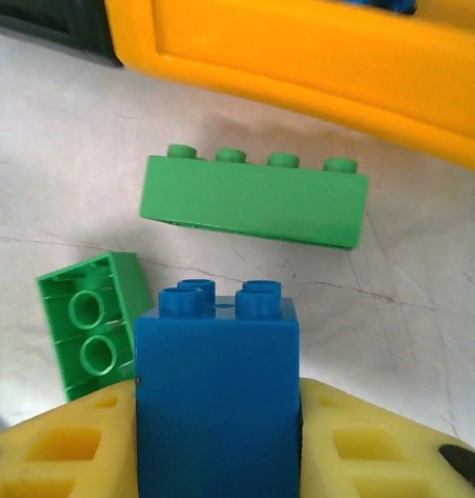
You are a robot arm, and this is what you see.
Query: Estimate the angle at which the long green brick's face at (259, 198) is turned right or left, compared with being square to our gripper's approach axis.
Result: Left by 18 degrees.
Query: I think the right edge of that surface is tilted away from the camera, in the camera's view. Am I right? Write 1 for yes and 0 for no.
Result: 0
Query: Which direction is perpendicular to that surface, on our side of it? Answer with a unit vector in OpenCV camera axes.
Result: [-0.22, -0.04, -0.97]
